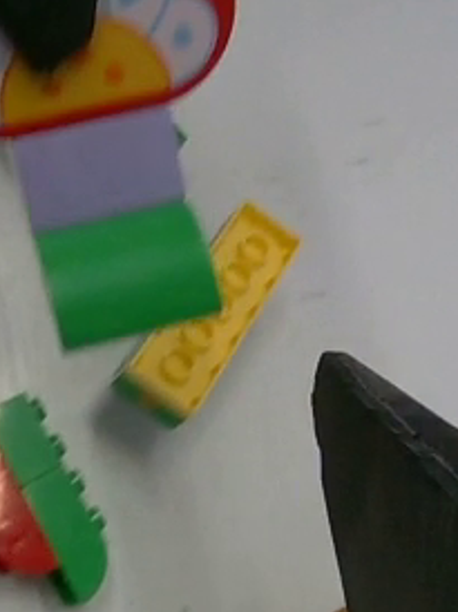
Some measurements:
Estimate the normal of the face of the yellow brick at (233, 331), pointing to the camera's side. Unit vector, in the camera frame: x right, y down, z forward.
[0.33, -0.36, -0.87]
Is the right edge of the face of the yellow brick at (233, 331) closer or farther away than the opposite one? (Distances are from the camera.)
Farther away.
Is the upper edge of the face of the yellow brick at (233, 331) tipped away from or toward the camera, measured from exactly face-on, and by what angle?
20 deg away from the camera.
